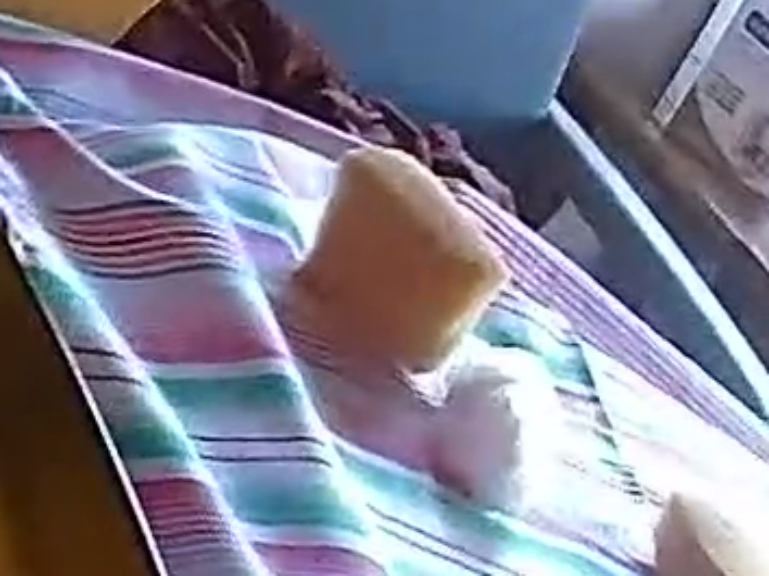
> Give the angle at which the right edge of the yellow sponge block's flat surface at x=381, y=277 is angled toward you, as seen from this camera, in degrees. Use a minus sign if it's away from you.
29
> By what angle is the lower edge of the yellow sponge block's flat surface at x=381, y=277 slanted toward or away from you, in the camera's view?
Away from me by 8°
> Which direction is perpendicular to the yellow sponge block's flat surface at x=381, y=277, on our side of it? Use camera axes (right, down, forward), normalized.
x=-0.48, y=0.12, z=-0.87
